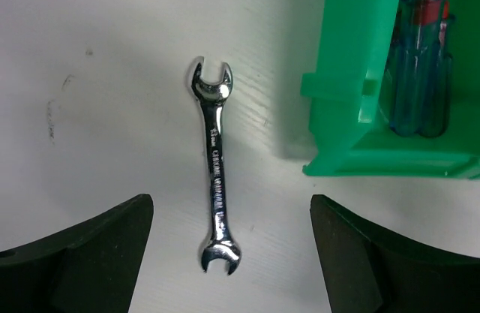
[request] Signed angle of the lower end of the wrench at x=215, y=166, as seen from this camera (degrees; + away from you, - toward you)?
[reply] 17
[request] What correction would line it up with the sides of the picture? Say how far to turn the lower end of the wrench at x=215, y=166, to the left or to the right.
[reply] turn it to the left by 4°
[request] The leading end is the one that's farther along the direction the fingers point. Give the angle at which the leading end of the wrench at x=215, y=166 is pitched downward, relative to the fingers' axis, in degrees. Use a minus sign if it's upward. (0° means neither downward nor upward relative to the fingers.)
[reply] -55
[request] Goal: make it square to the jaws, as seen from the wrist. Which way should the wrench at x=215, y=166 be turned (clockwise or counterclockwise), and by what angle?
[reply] turn it clockwise by 2°
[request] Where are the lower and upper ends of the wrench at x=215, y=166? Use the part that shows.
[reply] x=223, y=275 and x=209, y=57
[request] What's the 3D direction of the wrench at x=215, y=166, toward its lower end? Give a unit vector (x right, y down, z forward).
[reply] (0.04, 0.97, 0.23)
